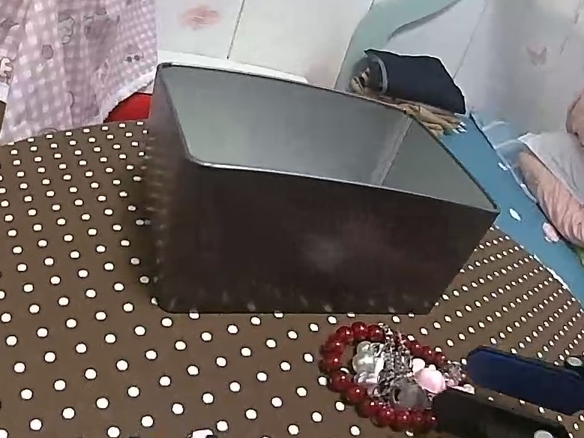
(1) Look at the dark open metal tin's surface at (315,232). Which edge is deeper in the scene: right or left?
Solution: Right.
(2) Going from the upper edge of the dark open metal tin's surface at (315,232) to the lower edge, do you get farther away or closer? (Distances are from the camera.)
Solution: Farther away.
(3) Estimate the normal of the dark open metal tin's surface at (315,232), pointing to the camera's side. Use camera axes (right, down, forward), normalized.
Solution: (0.29, 0.63, -0.72)
